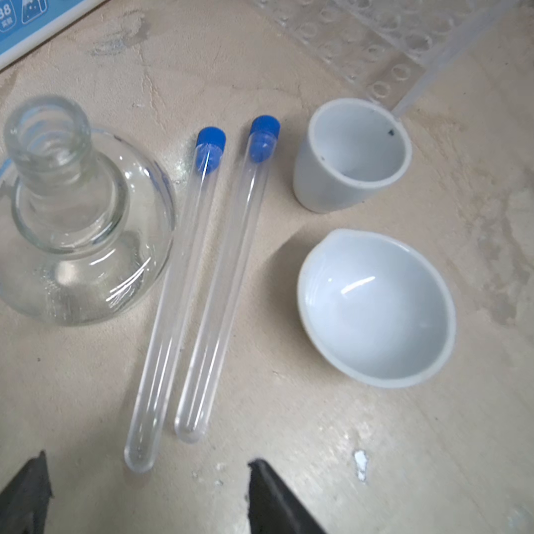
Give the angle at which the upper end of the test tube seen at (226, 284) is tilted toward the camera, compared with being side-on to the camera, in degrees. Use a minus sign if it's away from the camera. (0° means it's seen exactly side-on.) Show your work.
Ends: upper (268, 115); lower (186, 442)
Axis, lower to upper (right, down, forward): [0.20, -0.91, 0.37]
Result: -21

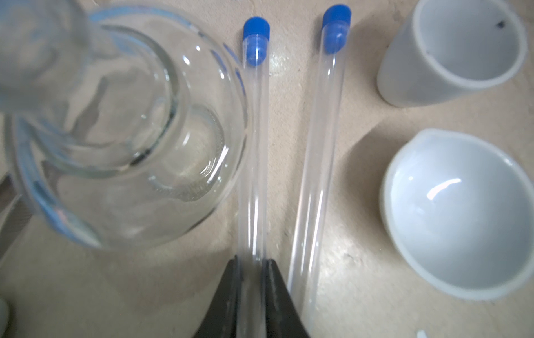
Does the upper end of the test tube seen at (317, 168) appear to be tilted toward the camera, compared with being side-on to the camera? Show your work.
Ends: upper (340, 4); lower (295, 325)
Axis, lower to upper (right, down, forward): [0.18, -0.98, 0.10]
Result: No.

